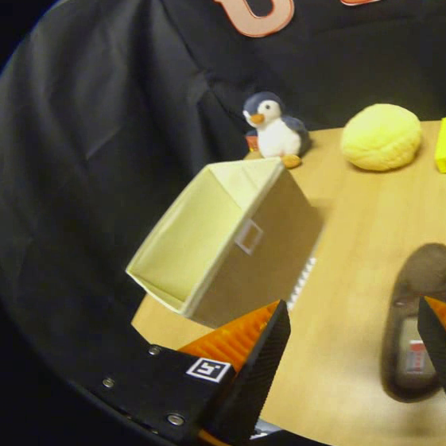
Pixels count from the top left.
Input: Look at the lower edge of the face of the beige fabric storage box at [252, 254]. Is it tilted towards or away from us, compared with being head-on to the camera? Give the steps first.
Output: Normal (right, down, forward): (0.65, 0.07, -0.76)
Result: Away
